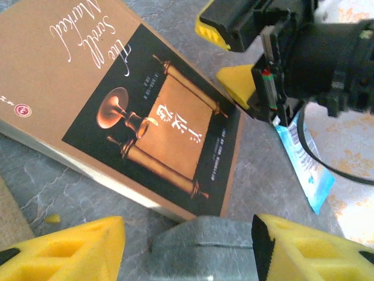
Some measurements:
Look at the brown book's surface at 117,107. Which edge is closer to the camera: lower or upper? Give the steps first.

Normal (right, down, forward): [0.63, -0.26, -0.73]
Result: lower

